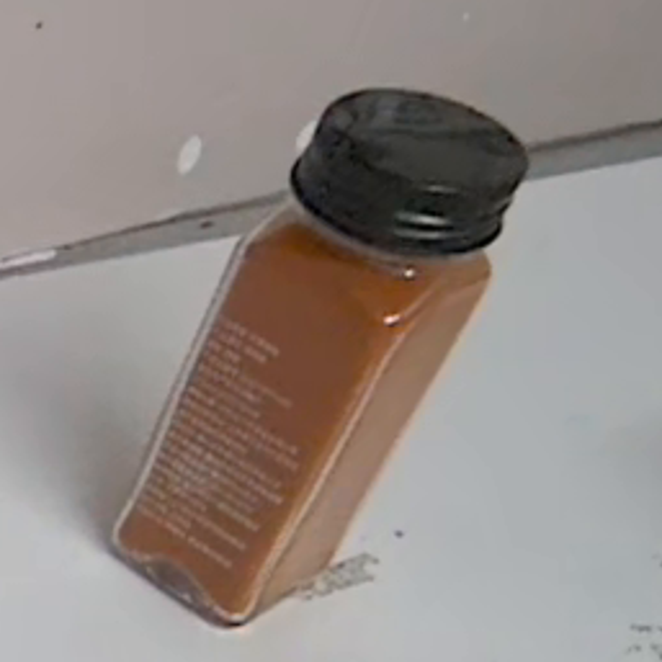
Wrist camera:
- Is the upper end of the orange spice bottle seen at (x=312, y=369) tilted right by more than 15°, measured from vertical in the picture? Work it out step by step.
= Ends: upper (x=447, y=98); lower (x=191, y=609)
Result: yep
